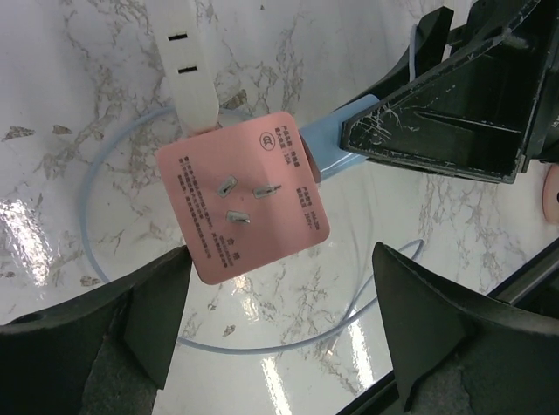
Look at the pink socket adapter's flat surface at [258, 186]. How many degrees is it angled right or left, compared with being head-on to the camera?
right by 9 deg

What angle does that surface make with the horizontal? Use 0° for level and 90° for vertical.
18 deg

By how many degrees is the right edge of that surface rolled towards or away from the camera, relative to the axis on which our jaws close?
away from the camera by 14 deg

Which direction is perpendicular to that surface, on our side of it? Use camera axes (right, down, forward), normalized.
(0.22, -0.01, -0.97)

